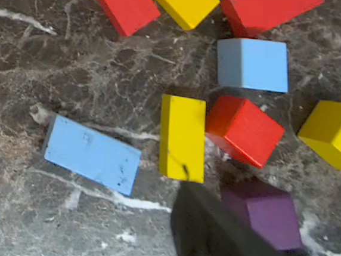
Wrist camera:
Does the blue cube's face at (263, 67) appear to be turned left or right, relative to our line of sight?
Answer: Right
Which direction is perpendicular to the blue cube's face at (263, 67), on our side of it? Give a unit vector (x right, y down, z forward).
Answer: (0.42, 0.12, -0.90)
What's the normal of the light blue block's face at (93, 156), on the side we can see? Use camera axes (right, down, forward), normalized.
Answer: (0.38, 0.15, -0.91)
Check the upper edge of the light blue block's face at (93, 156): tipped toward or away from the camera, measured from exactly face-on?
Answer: Toward the camera
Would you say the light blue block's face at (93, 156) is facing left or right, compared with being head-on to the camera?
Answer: Right
